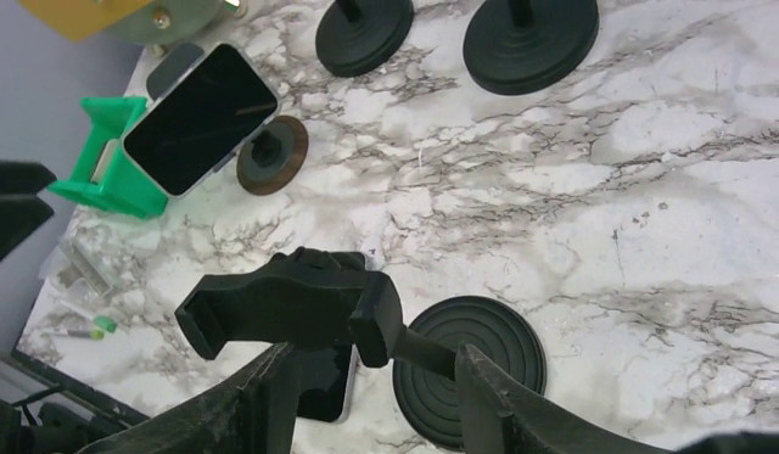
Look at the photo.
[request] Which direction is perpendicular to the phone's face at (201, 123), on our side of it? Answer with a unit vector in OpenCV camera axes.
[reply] (0.03, 0.37, -0.93)
